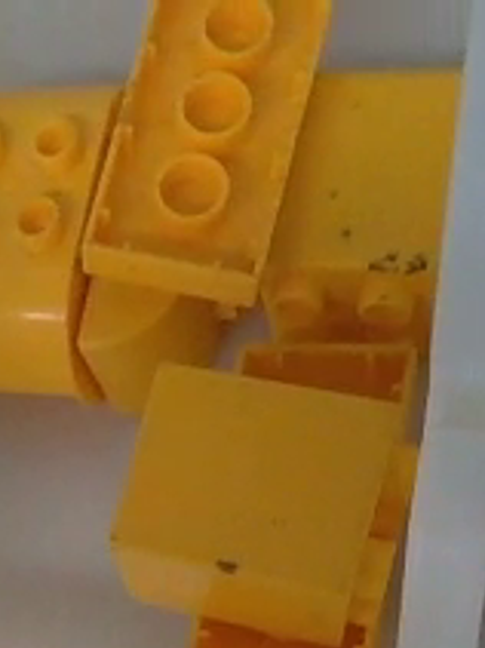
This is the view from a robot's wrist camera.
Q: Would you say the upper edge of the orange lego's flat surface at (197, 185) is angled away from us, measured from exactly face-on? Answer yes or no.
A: yes
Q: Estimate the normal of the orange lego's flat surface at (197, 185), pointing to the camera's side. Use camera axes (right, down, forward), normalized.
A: [-0.06, -0.44, -0.90]
